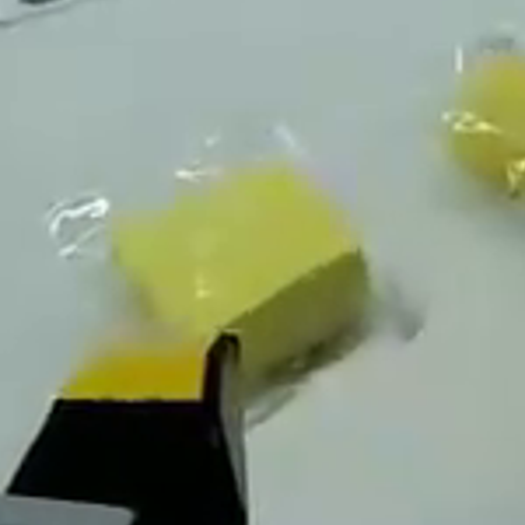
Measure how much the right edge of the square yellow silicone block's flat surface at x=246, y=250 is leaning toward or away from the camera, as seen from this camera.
8 degrees toward the camera.
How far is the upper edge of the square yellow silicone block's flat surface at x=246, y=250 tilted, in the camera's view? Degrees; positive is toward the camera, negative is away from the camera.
-44
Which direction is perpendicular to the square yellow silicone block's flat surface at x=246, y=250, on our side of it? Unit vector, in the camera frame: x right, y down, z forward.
(-0.09, -0.68, -0.73)
